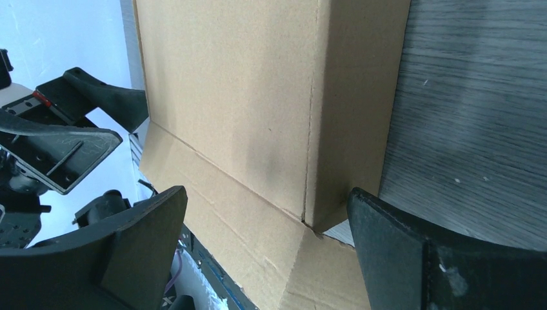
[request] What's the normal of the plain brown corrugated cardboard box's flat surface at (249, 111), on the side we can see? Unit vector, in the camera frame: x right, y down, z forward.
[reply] (-0.78, 0.17, -0.60)
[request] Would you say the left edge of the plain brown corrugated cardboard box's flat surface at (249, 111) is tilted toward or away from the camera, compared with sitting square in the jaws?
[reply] away
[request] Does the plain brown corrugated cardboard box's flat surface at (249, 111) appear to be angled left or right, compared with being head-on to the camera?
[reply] left
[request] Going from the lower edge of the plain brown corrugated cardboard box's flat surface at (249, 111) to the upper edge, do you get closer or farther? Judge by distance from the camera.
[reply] closer
